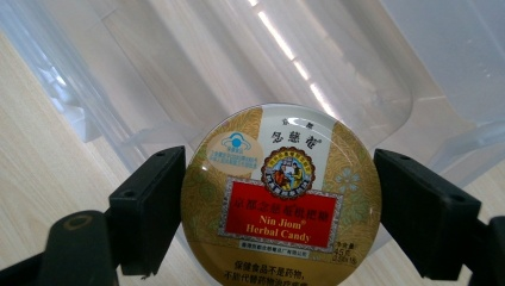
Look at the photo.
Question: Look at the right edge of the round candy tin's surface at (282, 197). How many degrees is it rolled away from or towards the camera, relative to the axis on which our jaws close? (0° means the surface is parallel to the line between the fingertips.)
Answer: towards the camera by 1 degree

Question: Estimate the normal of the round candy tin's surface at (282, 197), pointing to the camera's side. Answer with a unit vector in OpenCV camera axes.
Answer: [-0.02, 0.04, -1.00]

